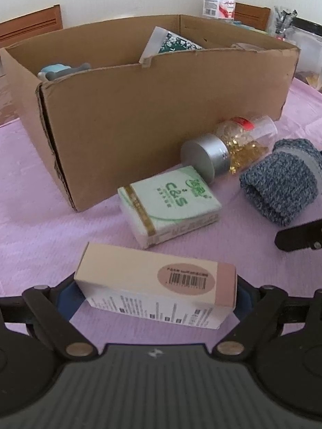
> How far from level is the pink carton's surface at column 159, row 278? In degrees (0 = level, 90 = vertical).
1°
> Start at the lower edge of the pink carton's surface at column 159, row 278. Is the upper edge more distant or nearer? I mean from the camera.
more distant
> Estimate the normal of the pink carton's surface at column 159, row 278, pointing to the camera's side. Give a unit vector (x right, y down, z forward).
(0.02, -0.65, -0.76)
